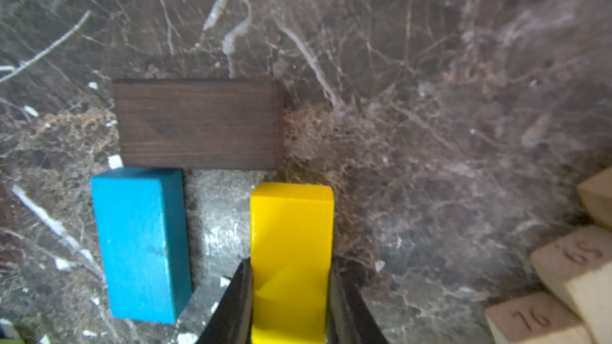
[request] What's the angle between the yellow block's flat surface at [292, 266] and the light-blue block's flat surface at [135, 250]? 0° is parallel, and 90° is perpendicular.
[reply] 4°
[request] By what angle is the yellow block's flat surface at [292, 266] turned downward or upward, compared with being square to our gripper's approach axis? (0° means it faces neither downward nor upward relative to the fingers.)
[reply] 19° up
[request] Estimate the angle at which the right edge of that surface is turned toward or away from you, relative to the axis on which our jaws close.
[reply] 5° toward
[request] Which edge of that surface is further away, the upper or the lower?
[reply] Lower
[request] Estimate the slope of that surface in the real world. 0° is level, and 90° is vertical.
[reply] 3°
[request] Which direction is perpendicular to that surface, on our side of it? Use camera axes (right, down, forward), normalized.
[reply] x=-0.02, y=0.24, z=-0.97
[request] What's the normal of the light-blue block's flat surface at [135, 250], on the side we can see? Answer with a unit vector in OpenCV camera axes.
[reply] x=-0.01, y=0.30, z=-0.96
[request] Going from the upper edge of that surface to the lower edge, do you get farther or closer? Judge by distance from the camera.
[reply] Farther
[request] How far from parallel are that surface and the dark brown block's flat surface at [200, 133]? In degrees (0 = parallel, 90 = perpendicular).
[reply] 1°
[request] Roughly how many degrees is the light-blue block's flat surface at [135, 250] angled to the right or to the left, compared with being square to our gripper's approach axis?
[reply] 5° left
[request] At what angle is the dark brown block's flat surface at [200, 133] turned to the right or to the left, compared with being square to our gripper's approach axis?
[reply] 6° left
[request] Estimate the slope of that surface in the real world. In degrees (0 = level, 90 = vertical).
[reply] 1°
